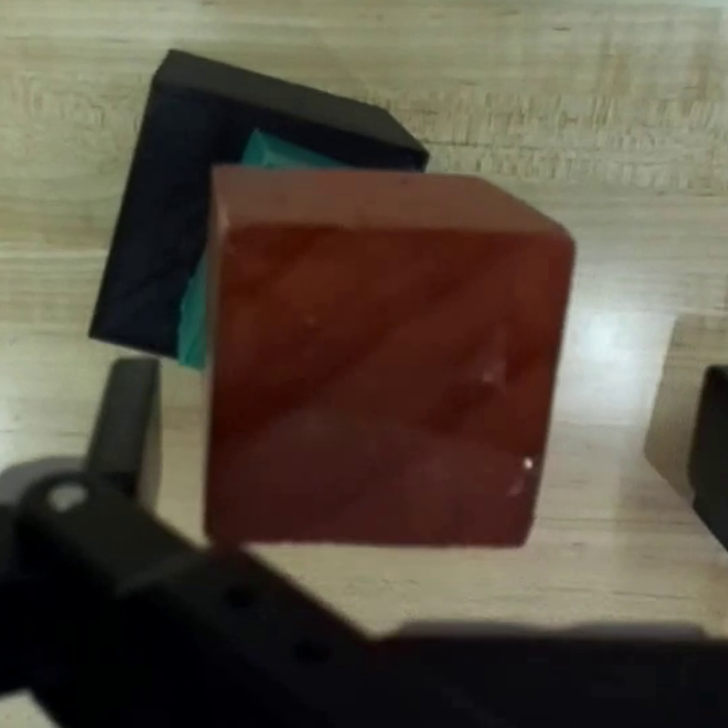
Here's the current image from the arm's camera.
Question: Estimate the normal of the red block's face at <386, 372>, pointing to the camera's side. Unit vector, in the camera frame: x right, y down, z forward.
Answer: [0.10, 0.36, -0.93]

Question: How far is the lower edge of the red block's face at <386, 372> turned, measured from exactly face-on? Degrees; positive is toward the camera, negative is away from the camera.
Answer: -22

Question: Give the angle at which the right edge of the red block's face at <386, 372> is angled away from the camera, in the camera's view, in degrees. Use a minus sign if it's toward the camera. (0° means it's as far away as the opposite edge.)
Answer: 8

